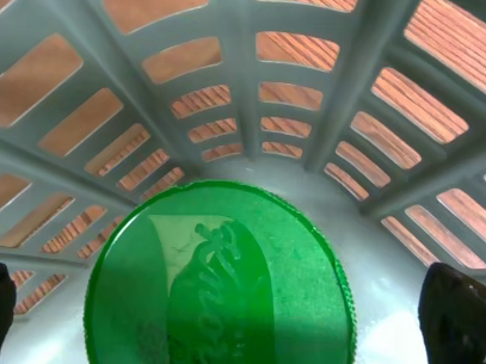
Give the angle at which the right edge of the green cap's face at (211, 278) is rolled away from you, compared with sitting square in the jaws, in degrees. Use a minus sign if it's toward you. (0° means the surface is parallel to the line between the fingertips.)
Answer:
-12
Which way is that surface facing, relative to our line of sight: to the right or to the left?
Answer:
Left
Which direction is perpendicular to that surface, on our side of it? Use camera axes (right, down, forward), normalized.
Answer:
(-0.09, -0.20, -0.98)
